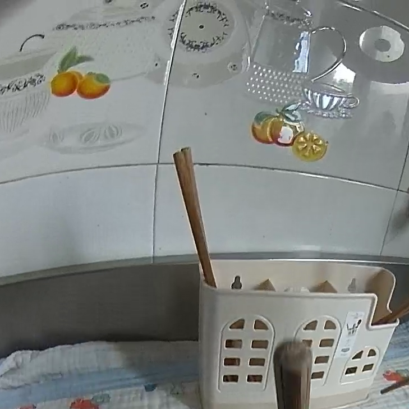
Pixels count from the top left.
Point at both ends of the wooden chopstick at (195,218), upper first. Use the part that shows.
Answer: (181,148) and (212,288)
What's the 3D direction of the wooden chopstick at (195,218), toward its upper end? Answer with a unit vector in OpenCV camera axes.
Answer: (-0.21, -0.95, -0.25)
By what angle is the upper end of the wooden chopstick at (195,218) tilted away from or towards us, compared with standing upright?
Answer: 3° towards.
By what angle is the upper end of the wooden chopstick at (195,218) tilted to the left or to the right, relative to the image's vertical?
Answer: 12° left.
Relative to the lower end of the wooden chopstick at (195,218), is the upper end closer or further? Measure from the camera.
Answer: Closer.
